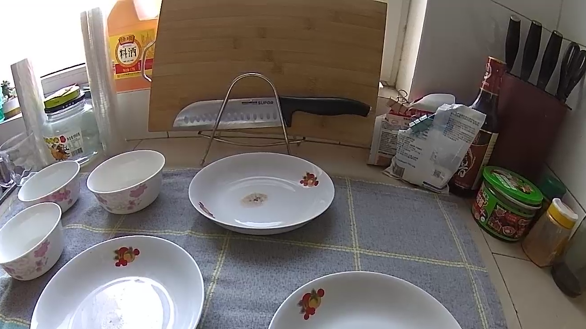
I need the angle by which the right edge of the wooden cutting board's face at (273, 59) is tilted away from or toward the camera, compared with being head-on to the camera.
6 degrees toward the camera.
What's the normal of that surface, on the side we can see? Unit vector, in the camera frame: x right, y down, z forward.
x=-0.05, y=0.09, z=-1.00
